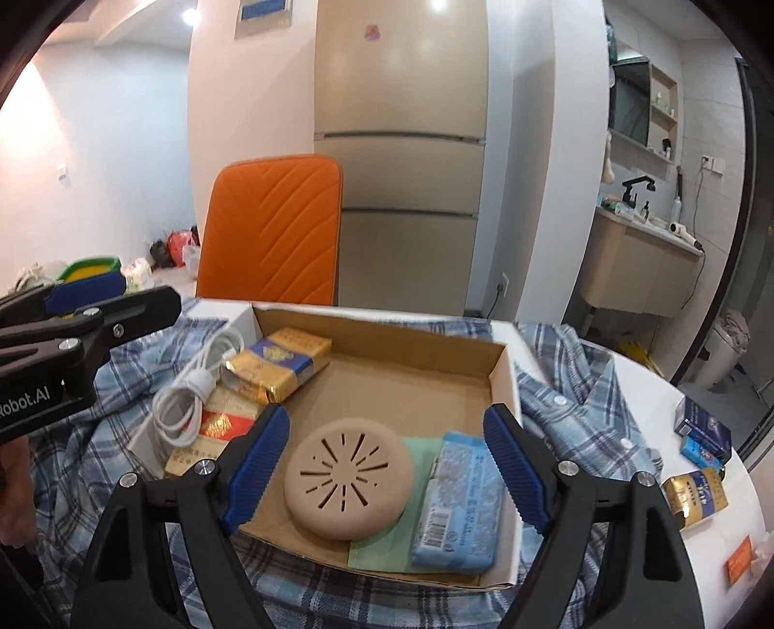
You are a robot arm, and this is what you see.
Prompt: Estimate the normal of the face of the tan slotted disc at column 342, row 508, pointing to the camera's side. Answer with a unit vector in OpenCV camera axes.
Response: x=-0.17, y=-0.78, z=-0.60

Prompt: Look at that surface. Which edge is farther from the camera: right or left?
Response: Left

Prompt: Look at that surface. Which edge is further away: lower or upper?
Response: Upper

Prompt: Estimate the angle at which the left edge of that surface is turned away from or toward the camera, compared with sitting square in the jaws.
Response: Away by 10°

